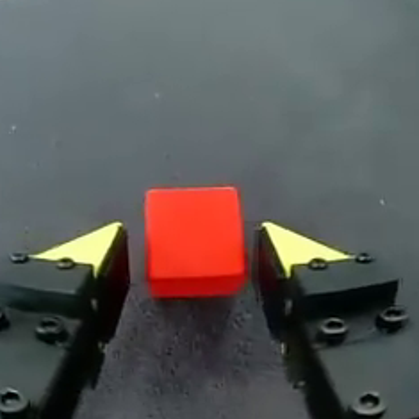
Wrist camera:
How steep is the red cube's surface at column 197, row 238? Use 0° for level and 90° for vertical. 2°.
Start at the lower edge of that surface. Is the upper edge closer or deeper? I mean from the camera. Deeper.
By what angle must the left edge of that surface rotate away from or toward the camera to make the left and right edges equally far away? 0°.
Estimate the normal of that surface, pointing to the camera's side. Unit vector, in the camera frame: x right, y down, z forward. [0.04, -0.40, -0.92]
